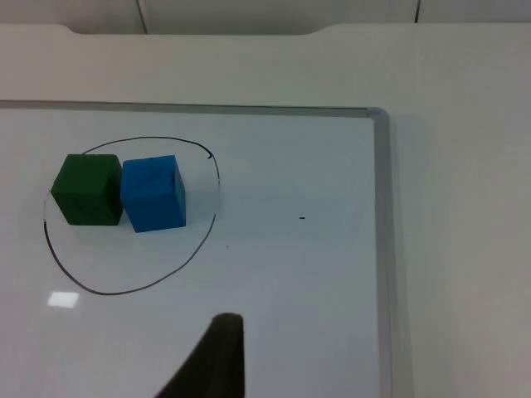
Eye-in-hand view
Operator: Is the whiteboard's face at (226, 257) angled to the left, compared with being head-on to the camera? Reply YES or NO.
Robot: YES
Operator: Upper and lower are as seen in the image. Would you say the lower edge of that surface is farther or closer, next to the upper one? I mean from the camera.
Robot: Closer
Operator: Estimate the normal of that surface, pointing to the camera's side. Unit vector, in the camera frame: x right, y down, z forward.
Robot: (-0.07, -0.67, -0.74)
